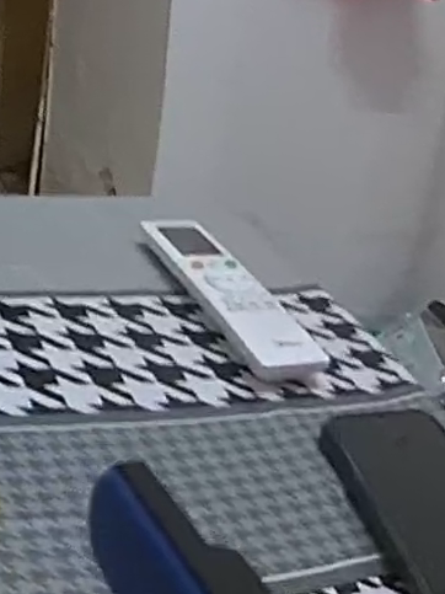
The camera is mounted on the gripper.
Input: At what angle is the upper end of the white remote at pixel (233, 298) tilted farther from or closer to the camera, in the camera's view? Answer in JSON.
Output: {"direction": "farther", "degrees": 50}
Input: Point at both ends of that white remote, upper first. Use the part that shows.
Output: (153, 213) and (309, 385)
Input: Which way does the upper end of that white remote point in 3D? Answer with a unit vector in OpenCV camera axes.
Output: (-0.46, -0.48, 0.75)
